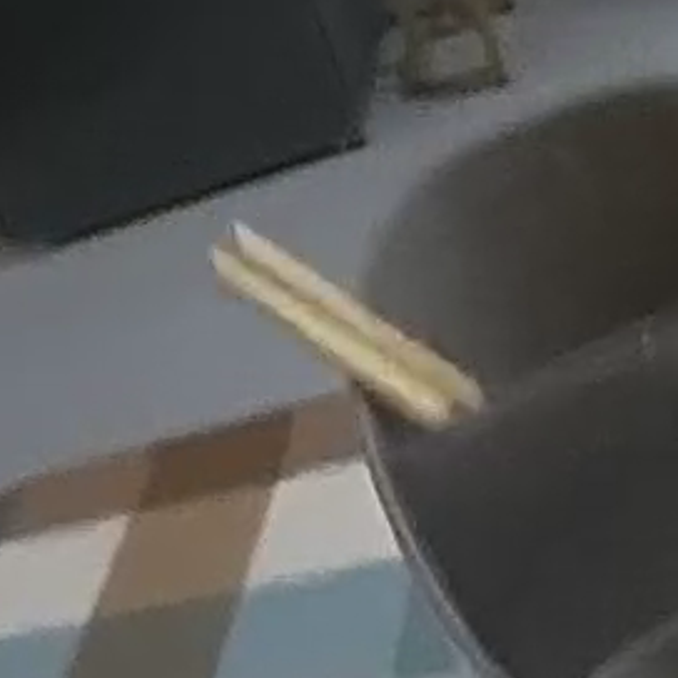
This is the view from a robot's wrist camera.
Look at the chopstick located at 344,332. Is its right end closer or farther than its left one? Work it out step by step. Ends: right 469,421; left 219,244
Axis, left to right (right, down, forward): [0.78, 0.56, 0.28]
Result: Farther.
